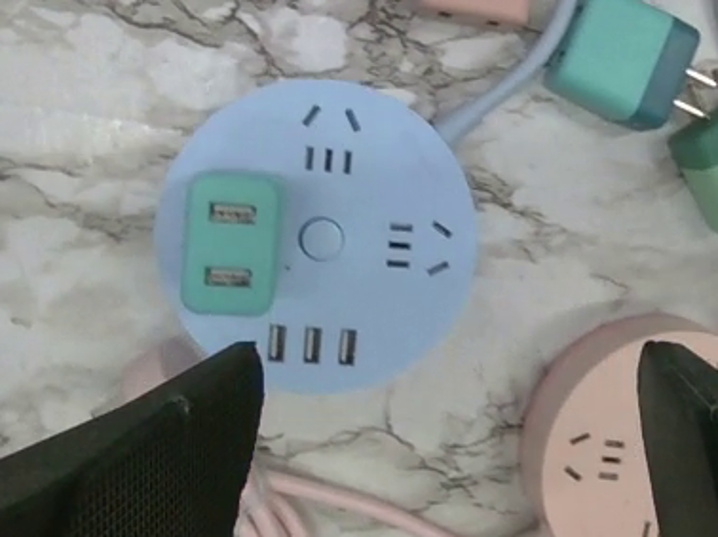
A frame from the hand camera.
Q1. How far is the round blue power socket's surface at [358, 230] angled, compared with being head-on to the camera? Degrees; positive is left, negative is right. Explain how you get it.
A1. Normal (right, down, forward): [0.07, 0.11, -0.99]
Result: -4

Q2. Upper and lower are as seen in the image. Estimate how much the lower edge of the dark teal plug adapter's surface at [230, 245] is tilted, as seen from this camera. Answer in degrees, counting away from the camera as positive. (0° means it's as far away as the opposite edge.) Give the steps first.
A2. Normal (right, down, forward): [0.10, 0.11, -0.99]
Result: 5

